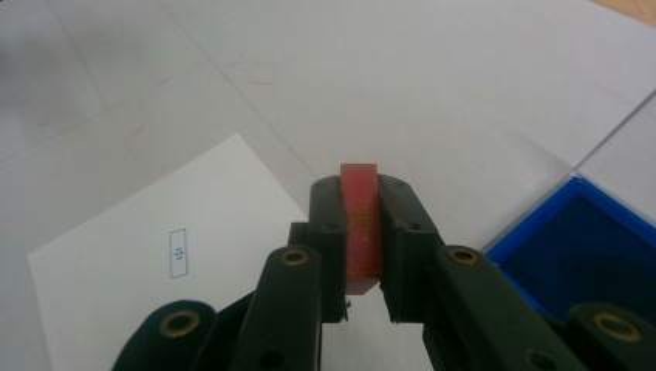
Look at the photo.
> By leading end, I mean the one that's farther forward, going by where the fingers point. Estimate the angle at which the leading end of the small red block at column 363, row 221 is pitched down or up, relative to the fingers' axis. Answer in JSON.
{"direction": "up", "degrees": 44}
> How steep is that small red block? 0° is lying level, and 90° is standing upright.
3 degrees.
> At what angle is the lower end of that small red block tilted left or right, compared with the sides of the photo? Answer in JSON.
{"direction": "right", "degrees": 4}
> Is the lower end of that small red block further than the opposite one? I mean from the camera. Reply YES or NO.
NO
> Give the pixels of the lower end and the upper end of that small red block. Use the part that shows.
column 366, row 280 and column 359, row 163
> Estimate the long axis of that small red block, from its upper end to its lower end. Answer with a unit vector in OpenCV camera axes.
x=0.01, y=0.87, z=-0.49
